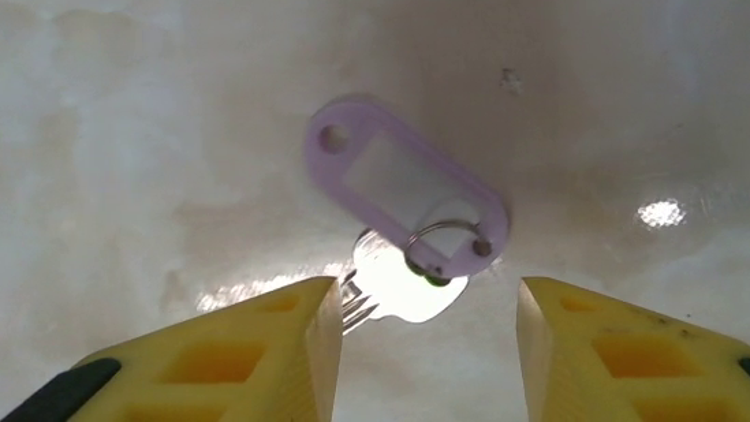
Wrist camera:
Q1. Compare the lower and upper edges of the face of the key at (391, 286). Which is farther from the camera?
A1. lower

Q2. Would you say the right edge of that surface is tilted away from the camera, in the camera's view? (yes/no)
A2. no

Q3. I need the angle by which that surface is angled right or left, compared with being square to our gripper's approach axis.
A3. 6° left

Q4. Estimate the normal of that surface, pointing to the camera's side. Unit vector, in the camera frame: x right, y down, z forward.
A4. (-0.19, 0.39, -0.90)

